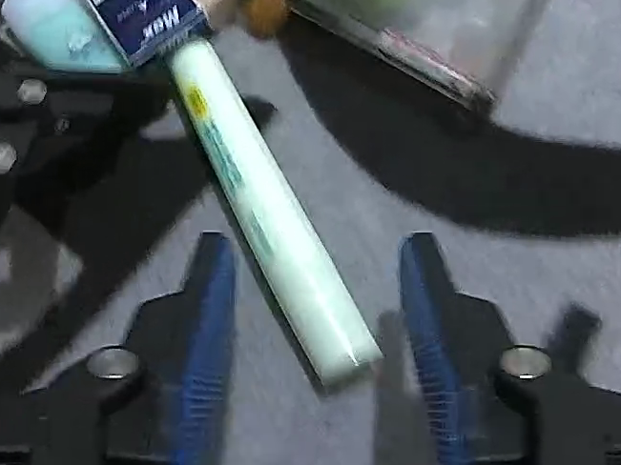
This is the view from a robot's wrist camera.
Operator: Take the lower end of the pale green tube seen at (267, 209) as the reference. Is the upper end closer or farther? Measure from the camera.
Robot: farther
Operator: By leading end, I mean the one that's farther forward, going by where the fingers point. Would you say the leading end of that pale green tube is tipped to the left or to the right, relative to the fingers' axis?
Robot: left
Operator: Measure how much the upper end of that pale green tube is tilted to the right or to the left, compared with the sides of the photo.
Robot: left by 27 degrees
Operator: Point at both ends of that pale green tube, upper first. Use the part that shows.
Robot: (185, 41) and (353, 374)
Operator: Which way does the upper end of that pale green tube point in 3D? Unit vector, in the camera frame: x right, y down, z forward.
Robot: x=-0.44, y=-0.83, z=0.34
